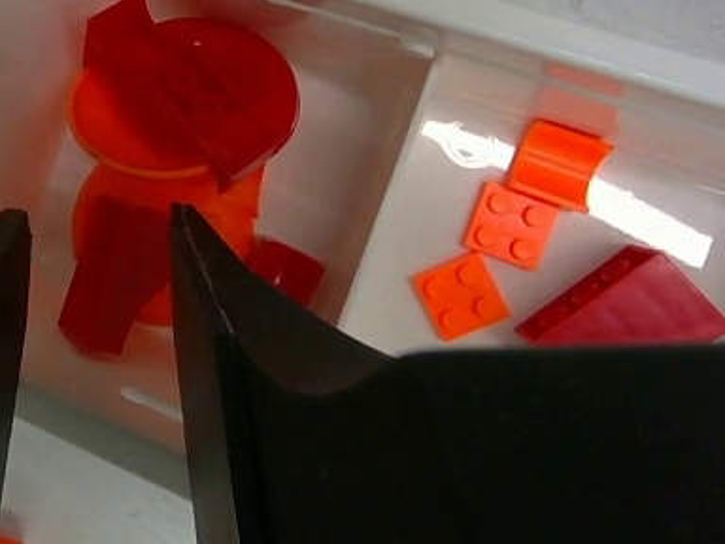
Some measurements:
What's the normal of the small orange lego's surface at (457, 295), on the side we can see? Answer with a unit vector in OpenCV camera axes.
(0.03, 0.10, -0.99)
